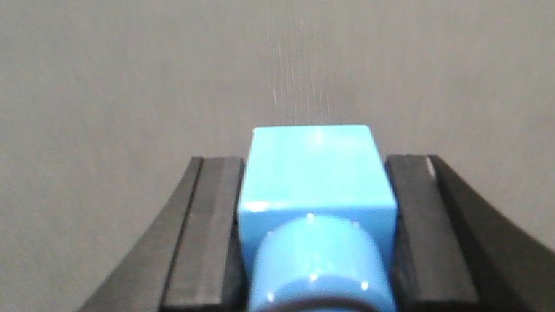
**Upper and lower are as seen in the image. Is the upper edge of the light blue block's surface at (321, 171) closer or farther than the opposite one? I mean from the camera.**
Farther.

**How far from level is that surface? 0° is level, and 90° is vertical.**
23 degrees.

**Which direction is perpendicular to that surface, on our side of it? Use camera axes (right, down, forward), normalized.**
(0.00, -0.81, -0.59)

